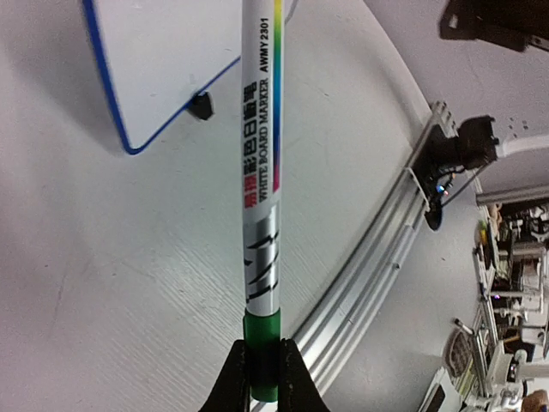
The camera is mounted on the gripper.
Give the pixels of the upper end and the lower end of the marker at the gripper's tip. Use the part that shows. (261, 0) and (263, 403)
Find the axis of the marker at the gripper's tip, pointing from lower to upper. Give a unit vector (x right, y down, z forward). (0.00, -0.97, -0.24)
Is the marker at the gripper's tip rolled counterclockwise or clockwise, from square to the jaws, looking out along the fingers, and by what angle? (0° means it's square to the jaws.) 0 degrees
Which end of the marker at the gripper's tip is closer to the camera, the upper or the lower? Upper
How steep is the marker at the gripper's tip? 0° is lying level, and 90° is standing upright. 20 degrees
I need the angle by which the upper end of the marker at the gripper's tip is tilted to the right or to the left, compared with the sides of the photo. 0 degrees
